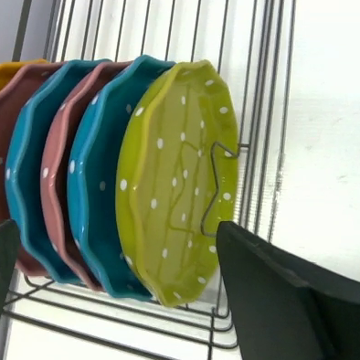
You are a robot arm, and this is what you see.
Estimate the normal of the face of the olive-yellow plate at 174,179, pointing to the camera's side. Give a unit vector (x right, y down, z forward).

(0.88, 0.09, -0.47)

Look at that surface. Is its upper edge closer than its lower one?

yes

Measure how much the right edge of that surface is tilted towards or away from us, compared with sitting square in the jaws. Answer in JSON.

{"direction": "away", "degrees": 54}

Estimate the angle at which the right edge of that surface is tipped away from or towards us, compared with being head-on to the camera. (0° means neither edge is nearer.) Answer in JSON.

{"direction": "away", "degrees": 61}

